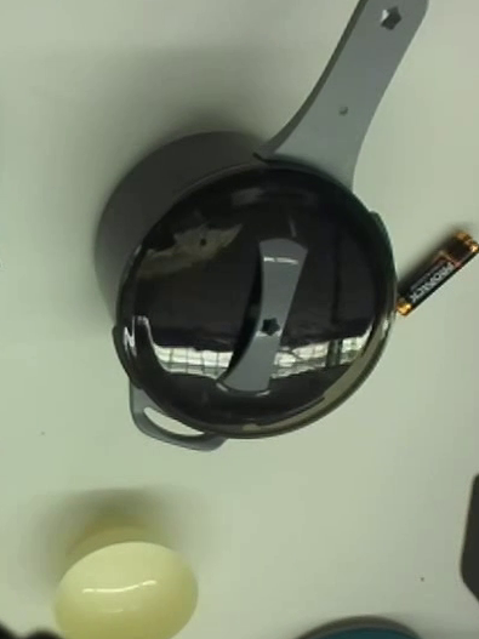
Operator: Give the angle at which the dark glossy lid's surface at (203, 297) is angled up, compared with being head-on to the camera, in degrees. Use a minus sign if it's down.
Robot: -20
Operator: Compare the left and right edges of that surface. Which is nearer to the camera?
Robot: The left edge
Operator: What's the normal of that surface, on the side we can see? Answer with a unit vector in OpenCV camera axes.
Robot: [0.24, 0.36, -0.90]
